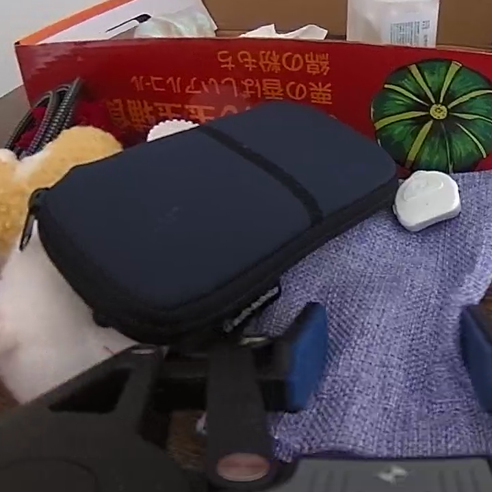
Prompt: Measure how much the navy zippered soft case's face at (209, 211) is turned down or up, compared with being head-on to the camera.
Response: Up by 50°

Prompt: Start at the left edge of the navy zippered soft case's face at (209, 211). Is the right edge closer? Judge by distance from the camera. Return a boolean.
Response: False

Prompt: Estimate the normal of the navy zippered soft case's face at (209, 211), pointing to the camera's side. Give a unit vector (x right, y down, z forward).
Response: (0.14, -0.72, -0.68)

